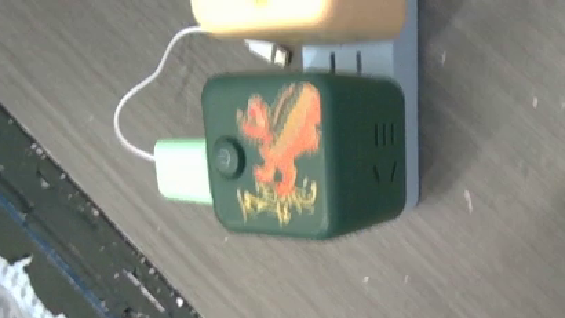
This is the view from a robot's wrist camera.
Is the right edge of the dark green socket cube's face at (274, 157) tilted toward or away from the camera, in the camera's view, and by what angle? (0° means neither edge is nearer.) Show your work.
Normal (right, down, forward): [-0.61, 0.08, -0.79]
Result: toward by 38 degrees
